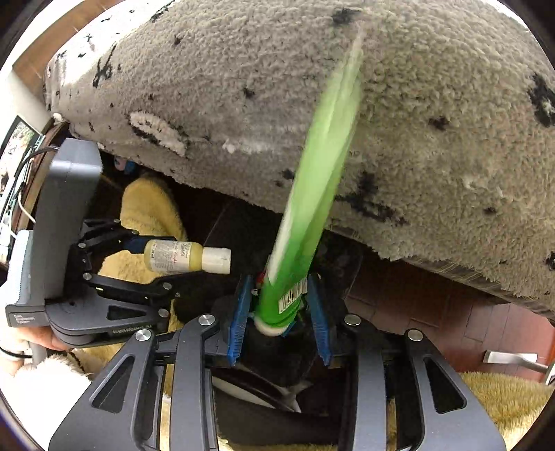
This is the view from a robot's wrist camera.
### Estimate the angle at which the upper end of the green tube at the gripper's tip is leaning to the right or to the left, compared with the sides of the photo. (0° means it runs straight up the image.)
Right by 18 degrees

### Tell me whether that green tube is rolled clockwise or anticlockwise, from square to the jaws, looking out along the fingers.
Clockwise

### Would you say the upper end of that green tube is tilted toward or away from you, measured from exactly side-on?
Toward

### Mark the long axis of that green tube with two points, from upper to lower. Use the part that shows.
(x=359, y=32) and (x=262, y=333)

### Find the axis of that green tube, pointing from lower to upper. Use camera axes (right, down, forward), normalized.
[0.27, -0.89, -0.36]

